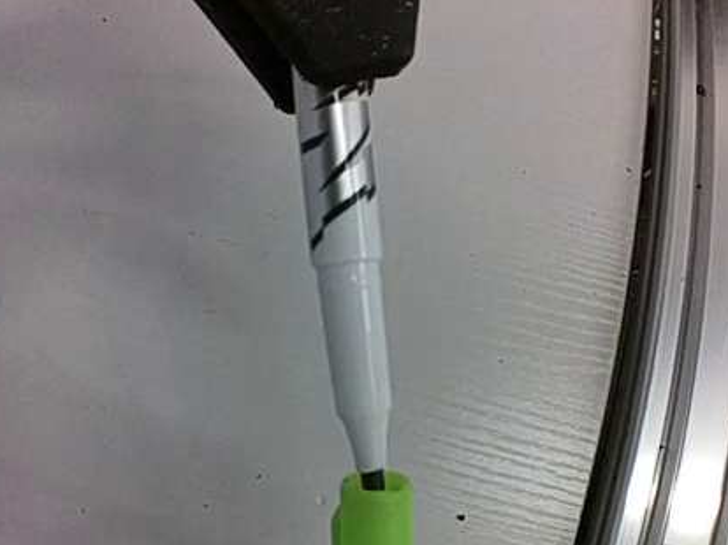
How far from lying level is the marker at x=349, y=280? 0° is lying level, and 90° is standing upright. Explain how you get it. Ends: upper x=326, y=69; lower x=374, y=490
Axis, lower to upper (right, down, forward): x=-0.11, y=-0.99, z=-0.09
Up: x=-0.07, y=-0.35, z=-0.94
Result: 26°
